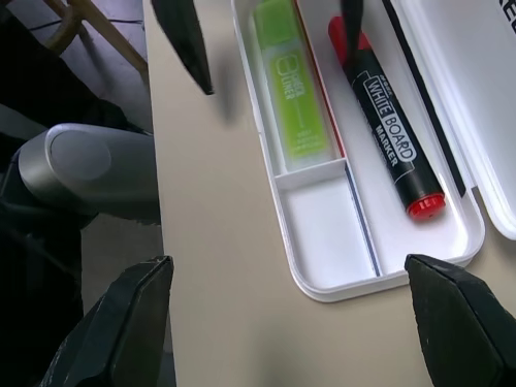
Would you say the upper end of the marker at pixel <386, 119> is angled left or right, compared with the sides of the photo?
Left
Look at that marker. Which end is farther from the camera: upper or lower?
Upper
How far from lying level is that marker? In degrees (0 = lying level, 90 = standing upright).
1°
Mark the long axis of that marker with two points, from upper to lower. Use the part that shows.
<337, 15> and <431, 217>
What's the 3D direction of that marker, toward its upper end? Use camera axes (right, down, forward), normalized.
(-0.25, -0.85, 0.47)
